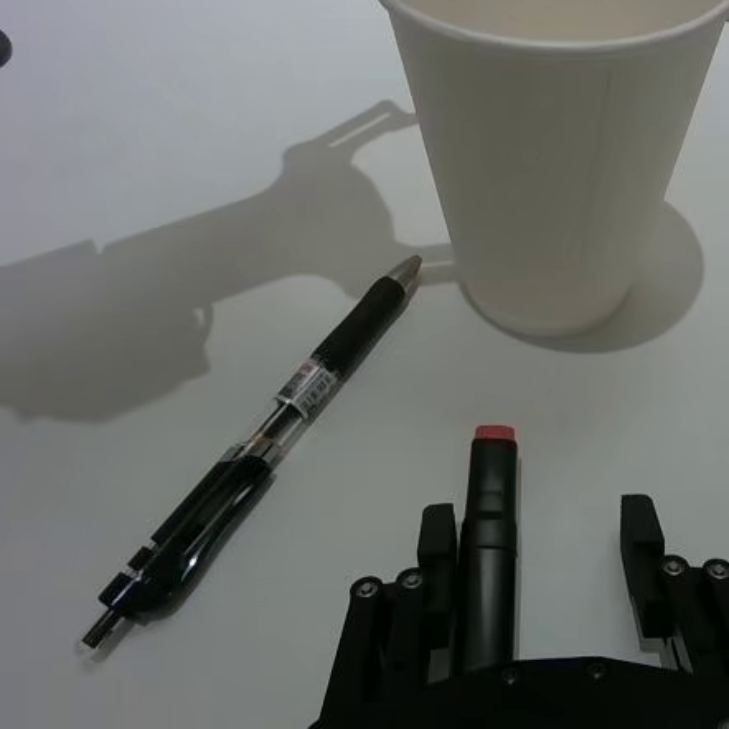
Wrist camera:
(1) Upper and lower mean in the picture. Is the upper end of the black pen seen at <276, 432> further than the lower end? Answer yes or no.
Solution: Yes
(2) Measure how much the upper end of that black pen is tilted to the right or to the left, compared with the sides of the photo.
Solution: 39 deg right
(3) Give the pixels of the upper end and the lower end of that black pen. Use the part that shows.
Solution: <418, 256> and <98, 653>
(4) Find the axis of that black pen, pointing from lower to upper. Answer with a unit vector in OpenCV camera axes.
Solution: x=0.56, y=-0.75, z=0.36
